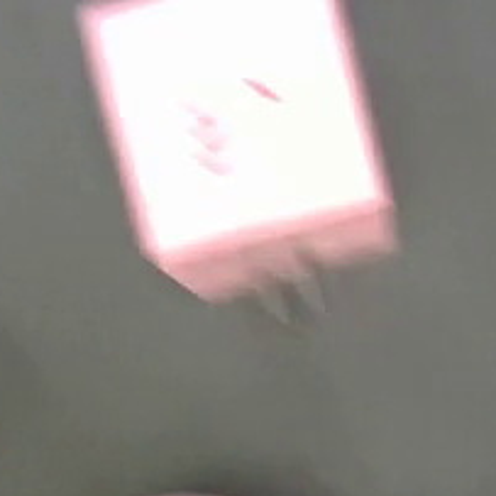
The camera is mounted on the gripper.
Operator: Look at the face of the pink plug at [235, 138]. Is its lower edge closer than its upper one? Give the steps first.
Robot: Normal (right, down, forward): x=-0.18, y=-0.22, z=-0.96
Result: Yes
